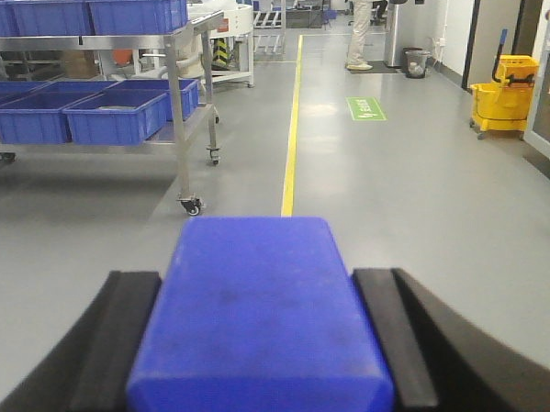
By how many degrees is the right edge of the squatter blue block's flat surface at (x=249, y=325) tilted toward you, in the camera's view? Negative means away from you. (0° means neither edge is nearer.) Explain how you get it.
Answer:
Normal (right, down, forward): (-0.01, -0.89, -0.45)
Result: 3
